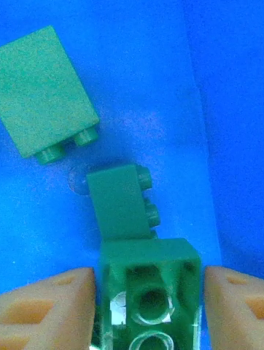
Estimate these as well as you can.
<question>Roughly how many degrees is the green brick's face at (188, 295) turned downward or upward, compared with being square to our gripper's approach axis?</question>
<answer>Up by 20°</answer>
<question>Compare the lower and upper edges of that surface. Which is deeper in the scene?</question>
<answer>Lower</answer>
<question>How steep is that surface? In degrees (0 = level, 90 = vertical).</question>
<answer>4°</answer>
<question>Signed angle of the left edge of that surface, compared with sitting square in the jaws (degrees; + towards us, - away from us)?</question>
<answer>6</answer>
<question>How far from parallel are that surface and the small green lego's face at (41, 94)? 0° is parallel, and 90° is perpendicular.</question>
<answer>2°</answer>
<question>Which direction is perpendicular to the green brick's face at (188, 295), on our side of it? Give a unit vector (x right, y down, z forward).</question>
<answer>x=0.05, y=0.10, z=-0.99</answer>
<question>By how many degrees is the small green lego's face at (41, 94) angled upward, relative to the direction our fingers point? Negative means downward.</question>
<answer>20</answer>
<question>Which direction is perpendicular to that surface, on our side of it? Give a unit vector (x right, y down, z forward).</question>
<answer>x=0.08, y=0.08, z=-0.99</answer>
